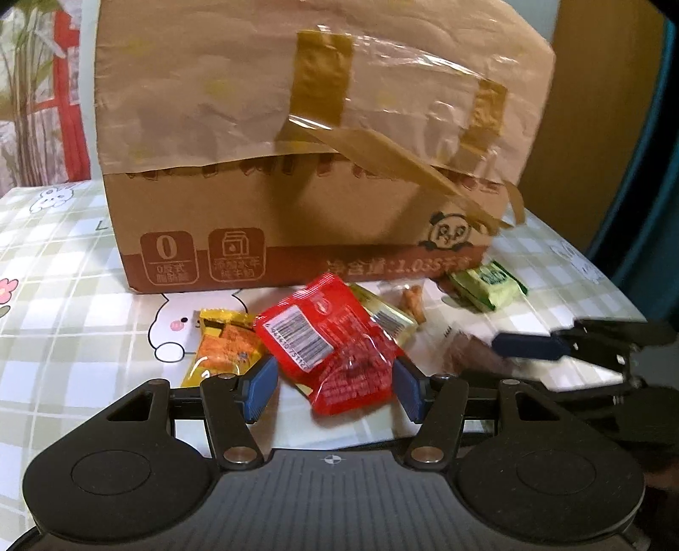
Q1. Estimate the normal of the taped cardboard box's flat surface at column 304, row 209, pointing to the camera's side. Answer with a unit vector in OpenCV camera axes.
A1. (0.27, 0.65, -0.71)

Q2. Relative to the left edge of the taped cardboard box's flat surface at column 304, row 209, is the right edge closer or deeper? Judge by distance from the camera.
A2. Deeper.

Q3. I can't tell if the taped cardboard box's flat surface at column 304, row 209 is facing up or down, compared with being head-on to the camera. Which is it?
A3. Down.

